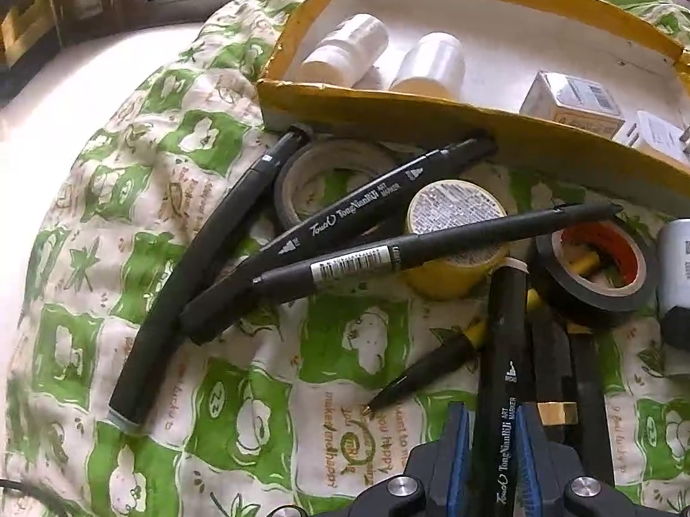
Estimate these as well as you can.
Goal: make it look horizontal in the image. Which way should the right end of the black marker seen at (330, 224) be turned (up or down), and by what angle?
Turn it down by 32°.

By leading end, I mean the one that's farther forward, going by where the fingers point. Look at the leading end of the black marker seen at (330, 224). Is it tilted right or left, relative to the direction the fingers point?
Right.

